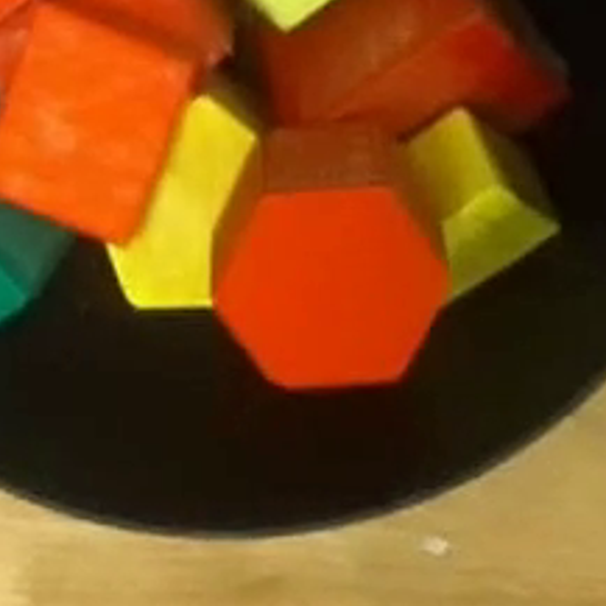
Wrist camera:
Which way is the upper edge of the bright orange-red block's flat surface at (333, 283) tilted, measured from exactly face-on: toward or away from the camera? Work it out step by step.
Normal (right, down, forward): x=-0.03, y=0.52, z=-0.85
Result: toward the camera
